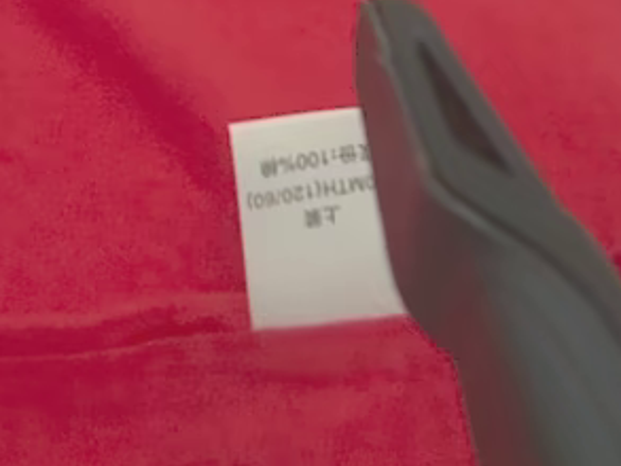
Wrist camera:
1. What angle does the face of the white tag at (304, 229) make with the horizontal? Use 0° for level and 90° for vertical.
52 deg
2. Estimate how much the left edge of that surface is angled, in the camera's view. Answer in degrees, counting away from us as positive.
-7
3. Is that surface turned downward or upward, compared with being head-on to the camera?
Down
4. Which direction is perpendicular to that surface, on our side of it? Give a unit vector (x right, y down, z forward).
(0.13, 0.24, -0.96)
